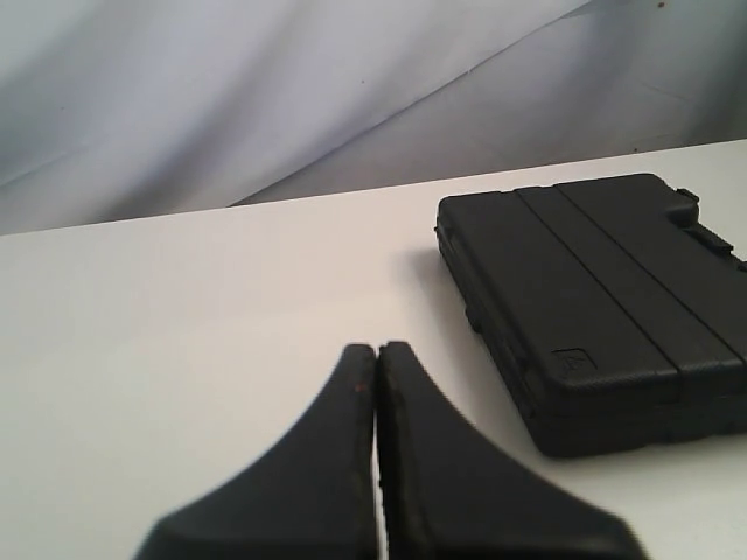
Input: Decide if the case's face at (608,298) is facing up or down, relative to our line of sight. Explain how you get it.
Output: Normal (right, down, forward): x=-0.07, y=-0.84, z=-0.54
Result: up
